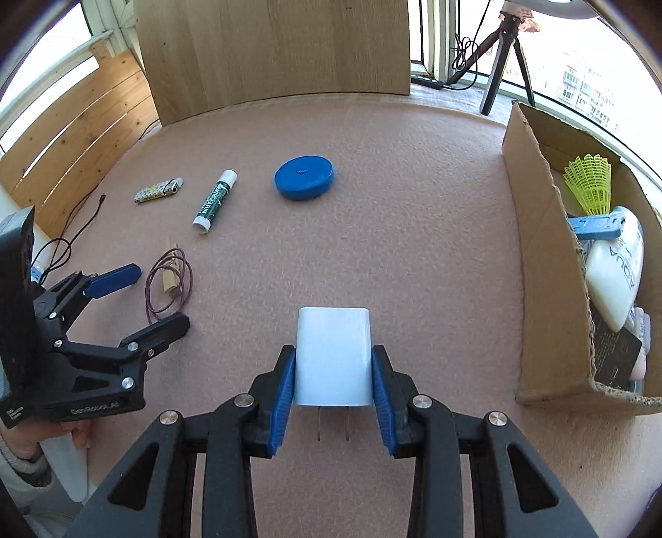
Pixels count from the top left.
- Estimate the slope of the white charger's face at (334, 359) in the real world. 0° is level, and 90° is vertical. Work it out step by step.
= Normal (right, down, forward): [0.04, -0.53, -0.85]
Up: [-0.14, -0.52, -0.84]
Result: 10°
